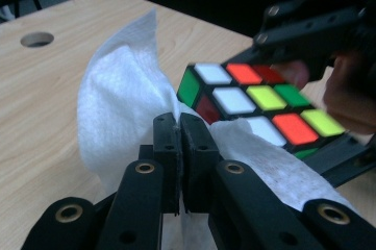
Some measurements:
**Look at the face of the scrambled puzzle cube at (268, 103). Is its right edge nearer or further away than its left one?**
further away

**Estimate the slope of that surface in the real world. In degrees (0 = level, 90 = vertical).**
6°

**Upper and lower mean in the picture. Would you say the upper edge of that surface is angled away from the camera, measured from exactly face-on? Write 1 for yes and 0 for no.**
1

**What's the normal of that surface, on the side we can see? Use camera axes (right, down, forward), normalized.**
x=0.28, y=-0.66, z=-0.70

